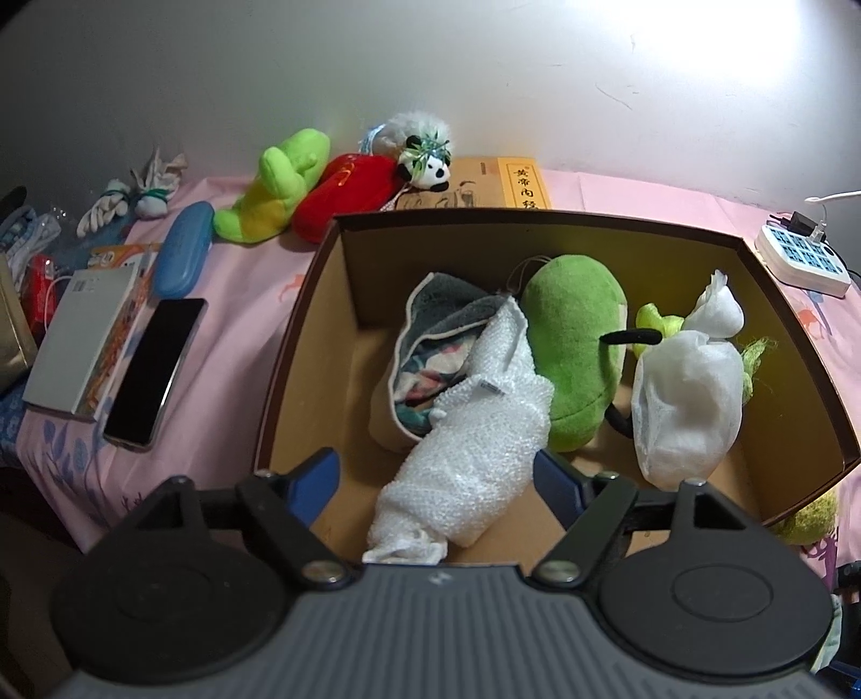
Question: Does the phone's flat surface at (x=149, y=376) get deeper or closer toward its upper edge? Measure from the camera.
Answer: Deeper.

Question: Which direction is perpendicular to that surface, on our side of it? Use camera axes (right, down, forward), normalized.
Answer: x=-0.07, y=-0.55, z=-0.83

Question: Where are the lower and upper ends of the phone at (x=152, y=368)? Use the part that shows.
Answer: (x=124, y=448) and (x=188, y=290)

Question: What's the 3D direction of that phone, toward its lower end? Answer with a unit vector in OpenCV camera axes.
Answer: x=-0.08, y=0.84, z=-0.54

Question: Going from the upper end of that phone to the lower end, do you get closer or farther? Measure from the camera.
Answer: Closer.

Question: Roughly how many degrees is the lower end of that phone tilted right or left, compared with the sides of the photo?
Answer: 22 degrees left.

